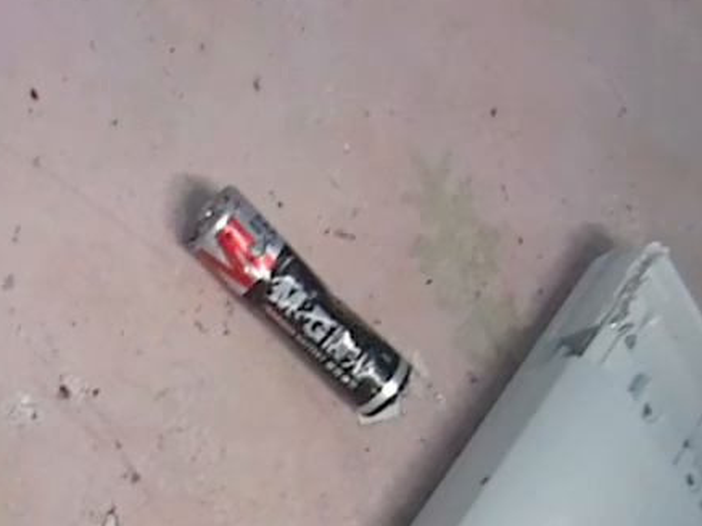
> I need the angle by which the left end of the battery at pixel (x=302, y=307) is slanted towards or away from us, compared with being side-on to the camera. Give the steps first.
Ends: left (x=201, y=210); right (x=402, y=403)
Axis, right to left (right, down, forward): x=-0.69, y=-0.64, z=-0.33
Result: 19 degrees towards.
